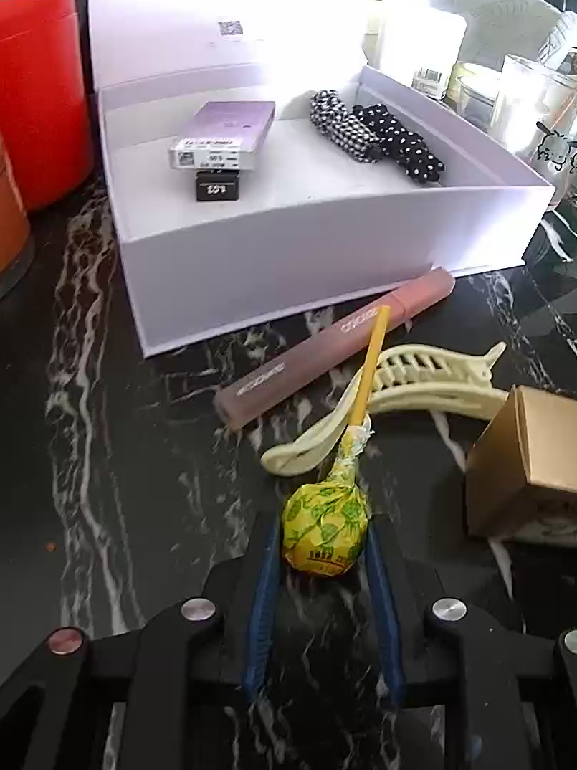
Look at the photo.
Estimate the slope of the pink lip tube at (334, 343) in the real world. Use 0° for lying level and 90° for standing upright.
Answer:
1°.
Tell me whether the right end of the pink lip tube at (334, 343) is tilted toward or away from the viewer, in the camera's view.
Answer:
Away.
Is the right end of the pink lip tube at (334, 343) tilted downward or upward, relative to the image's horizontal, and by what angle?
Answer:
31° up.
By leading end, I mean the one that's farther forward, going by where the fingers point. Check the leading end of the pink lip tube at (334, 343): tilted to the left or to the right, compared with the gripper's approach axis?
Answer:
Right.
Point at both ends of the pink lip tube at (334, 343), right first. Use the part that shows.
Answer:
(451, 274) and (219, 415)
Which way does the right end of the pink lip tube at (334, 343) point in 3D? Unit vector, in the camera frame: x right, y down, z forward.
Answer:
[0.78, -0.50, 0.37]
